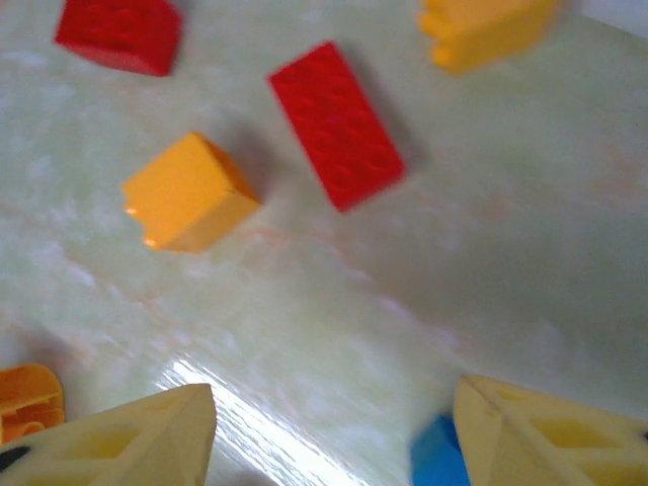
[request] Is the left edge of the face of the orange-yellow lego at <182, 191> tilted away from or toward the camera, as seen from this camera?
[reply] Away
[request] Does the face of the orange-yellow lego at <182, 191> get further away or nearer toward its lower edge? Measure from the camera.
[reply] Nearer
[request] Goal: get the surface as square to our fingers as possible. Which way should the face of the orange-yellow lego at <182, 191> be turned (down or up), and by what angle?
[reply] Turn it down by 30 degrees
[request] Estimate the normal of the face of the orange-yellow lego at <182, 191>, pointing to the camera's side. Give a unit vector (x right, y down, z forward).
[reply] x=-0.19, y=-0.09, z=-0.98
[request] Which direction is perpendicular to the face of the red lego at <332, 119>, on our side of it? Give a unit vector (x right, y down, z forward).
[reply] x=-0.19, y=-0.09, z=-0.98
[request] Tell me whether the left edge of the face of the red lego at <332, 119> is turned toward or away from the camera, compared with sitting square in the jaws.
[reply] Away
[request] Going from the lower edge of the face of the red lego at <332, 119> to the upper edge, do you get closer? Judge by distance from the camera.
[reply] No
